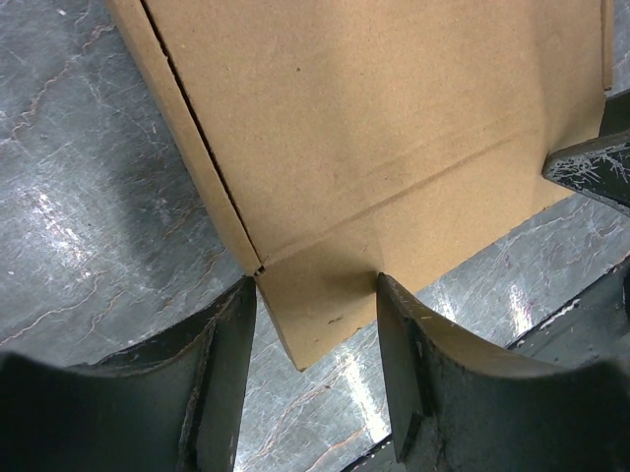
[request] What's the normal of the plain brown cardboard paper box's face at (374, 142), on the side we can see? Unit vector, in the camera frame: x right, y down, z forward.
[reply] (0.41, 0.24, -0.88)
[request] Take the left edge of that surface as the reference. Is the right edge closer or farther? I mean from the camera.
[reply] Farther
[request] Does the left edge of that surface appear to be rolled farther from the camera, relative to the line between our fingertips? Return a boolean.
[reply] False
